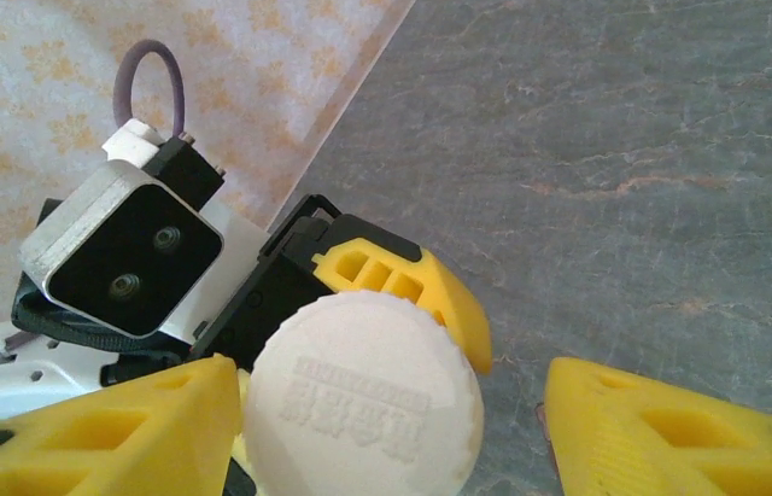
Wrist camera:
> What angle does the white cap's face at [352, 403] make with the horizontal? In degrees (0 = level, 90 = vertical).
33°
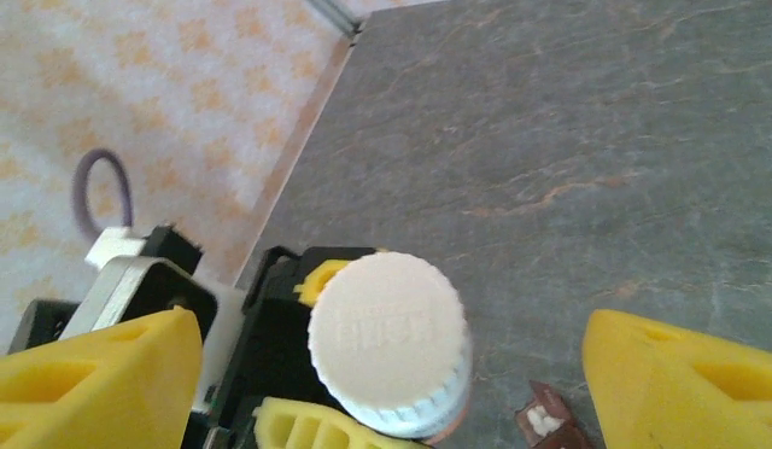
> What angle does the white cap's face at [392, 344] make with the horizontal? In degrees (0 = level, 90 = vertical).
32°
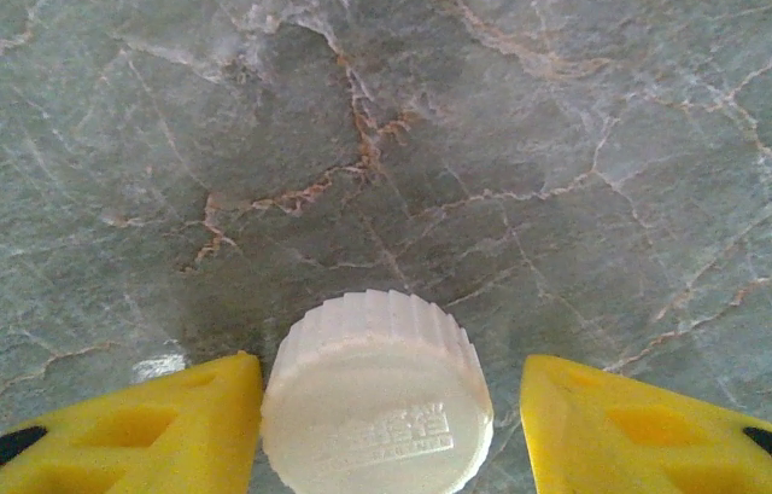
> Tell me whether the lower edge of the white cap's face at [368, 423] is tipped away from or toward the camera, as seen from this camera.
away
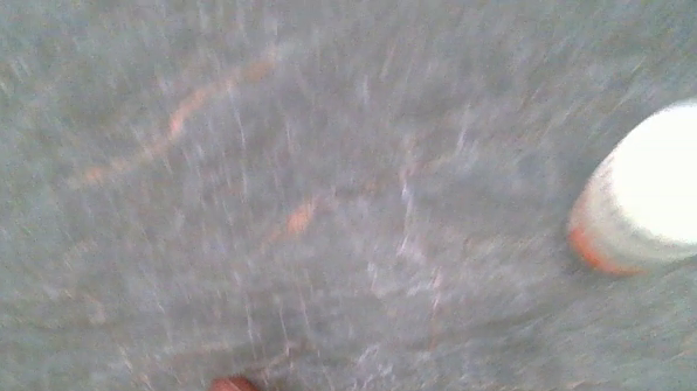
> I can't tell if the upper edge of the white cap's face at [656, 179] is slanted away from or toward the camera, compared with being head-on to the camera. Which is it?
away
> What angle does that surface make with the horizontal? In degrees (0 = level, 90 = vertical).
2°
